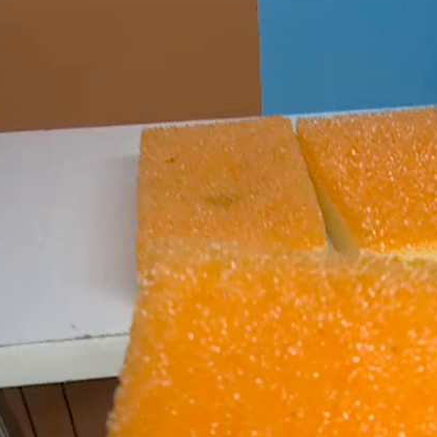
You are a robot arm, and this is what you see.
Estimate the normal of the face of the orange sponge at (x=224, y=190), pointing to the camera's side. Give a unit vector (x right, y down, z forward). x=-0.12, y=-0.90, z=-0.41
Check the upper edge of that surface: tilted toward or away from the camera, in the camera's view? Away
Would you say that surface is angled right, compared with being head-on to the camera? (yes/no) No
